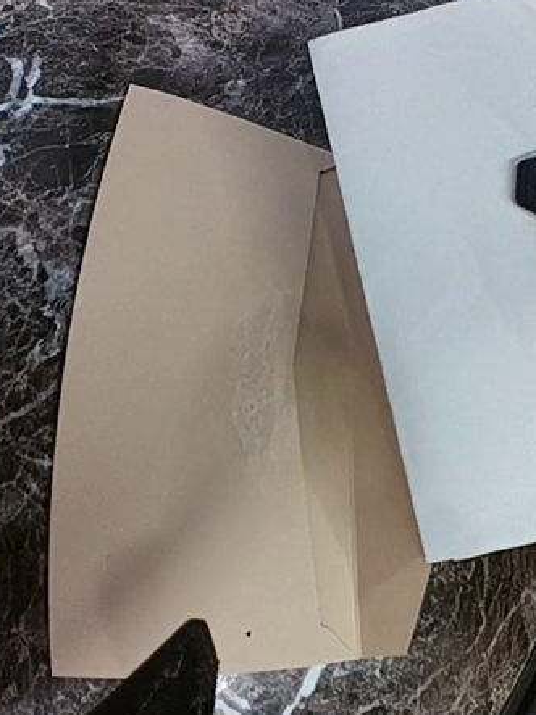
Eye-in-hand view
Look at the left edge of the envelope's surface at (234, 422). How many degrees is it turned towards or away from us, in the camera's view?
21 degrees towards us.
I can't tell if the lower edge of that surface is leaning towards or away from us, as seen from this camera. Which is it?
Towards us.
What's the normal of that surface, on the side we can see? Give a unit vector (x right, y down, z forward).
(0.40, -0.29, -0.87)
